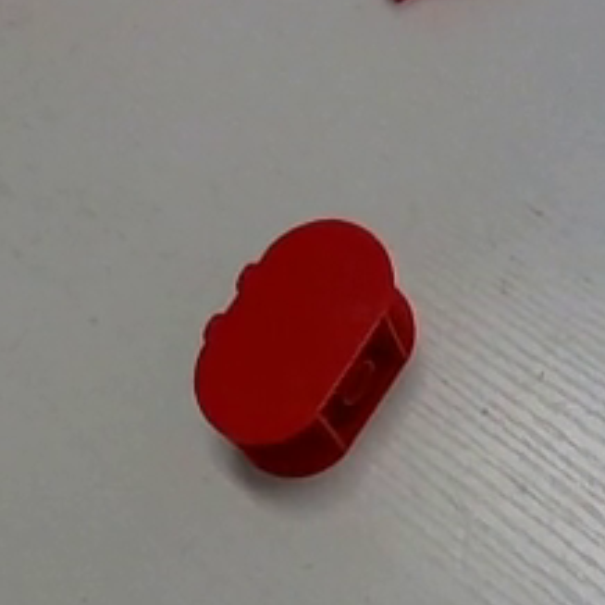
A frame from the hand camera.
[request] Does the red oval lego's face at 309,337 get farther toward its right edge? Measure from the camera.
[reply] no
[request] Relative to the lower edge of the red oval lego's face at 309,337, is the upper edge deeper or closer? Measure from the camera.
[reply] deeper
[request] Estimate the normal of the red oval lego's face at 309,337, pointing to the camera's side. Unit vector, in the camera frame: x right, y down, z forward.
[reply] [-0.26, -0.41, -0.87]
